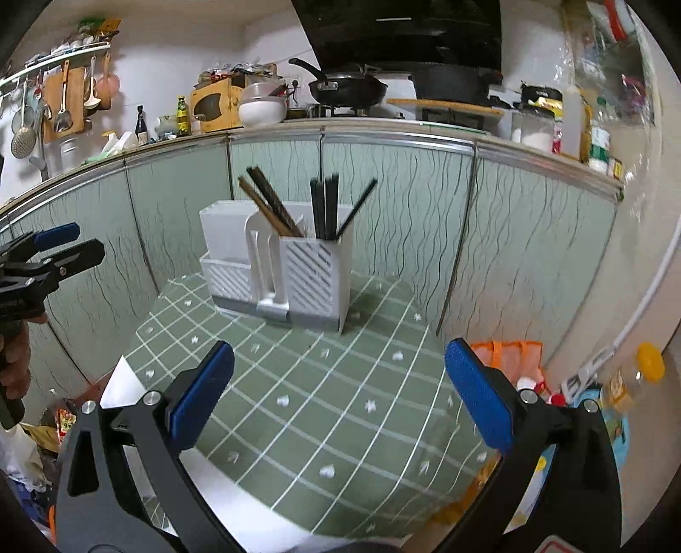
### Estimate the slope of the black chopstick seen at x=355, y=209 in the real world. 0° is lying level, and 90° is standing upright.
59°.

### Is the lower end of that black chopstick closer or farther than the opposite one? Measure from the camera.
Farther.

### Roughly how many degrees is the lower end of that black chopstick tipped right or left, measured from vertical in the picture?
34° left.

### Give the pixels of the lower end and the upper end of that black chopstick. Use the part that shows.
x=335, y=239 and x=376, y=179

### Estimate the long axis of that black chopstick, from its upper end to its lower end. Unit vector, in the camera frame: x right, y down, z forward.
x=-0.43, y=0.54, z=0.72

